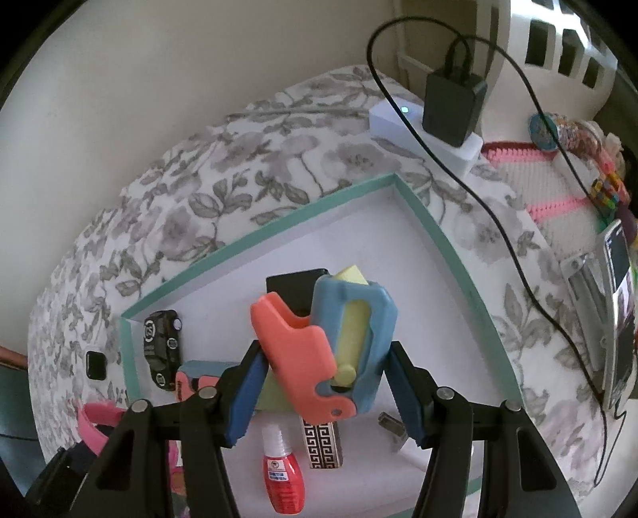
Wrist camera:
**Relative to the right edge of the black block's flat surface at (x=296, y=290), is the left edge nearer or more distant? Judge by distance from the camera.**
more distant

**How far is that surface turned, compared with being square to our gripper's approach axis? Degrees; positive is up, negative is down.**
29

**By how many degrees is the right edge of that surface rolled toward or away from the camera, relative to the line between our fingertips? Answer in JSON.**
{"direction": "toward", "degrees": 12}

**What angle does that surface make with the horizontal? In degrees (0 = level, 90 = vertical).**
4°

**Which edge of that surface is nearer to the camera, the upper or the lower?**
lower

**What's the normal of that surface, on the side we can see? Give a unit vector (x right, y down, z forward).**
(-0.21, -0.33, -0.92)

